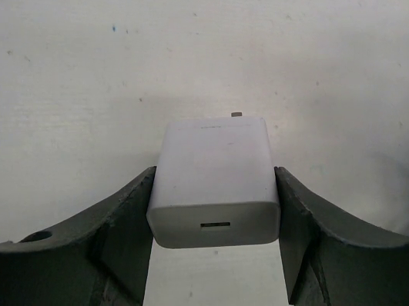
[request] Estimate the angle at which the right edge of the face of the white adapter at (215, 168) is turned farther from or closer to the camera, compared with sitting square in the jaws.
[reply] 3 deg closer.
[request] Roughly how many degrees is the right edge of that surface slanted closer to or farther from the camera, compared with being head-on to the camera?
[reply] 6 deg closer.
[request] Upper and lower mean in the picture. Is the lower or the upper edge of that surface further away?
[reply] Upper.
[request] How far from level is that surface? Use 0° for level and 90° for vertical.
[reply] 46 deg.
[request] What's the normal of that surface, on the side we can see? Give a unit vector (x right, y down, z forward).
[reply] [-0.10, -0.71, -0.69]
